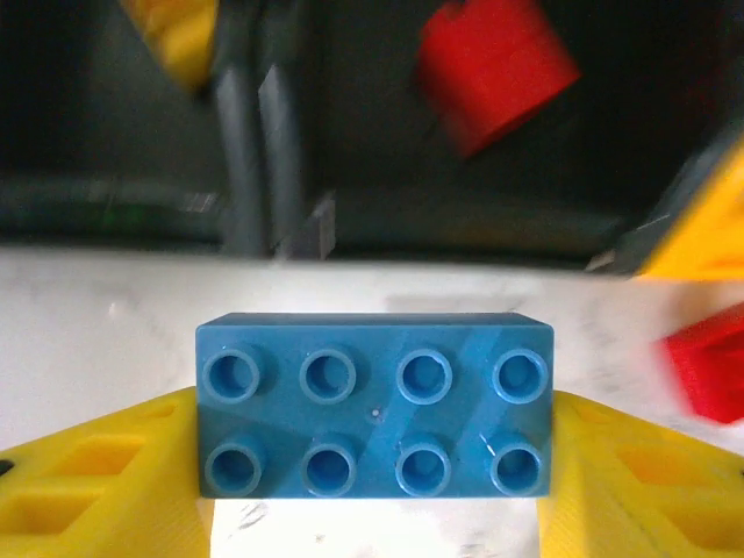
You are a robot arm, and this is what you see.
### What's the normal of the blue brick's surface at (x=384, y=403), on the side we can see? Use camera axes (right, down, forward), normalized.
(0.00, 0.03, -1.00)

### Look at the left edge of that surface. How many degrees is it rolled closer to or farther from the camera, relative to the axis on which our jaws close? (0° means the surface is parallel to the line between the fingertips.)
closer by 1°

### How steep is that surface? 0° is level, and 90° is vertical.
4°

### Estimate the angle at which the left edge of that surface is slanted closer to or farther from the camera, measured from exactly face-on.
closer by 2°

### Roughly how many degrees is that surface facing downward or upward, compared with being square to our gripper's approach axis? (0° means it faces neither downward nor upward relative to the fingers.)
up by 28°

